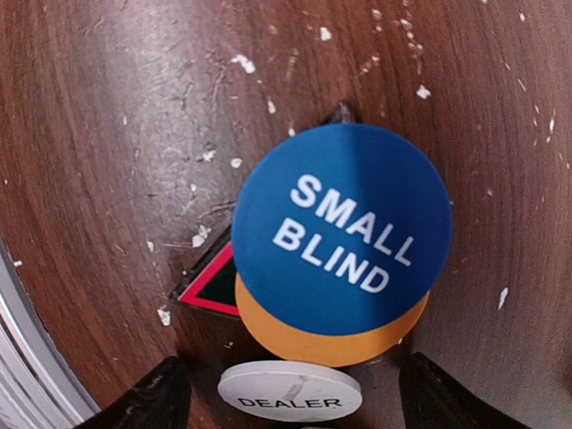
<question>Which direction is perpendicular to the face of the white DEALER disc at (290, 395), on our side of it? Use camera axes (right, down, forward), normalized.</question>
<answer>(-0.09, 0.50, -0.86)</answer>
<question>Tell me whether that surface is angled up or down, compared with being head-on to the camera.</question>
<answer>Down</answer>
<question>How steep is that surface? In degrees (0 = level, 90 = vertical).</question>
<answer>14°</answer>
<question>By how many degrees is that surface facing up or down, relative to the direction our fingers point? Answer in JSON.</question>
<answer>{"direction": "down", "degrees": 6}</answer>
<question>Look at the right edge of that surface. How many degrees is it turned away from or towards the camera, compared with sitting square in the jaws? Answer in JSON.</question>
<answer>{"direction": "towards", "degrees": 5}</answer>
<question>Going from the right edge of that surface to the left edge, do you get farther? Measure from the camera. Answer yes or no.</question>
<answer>Yes</answer>
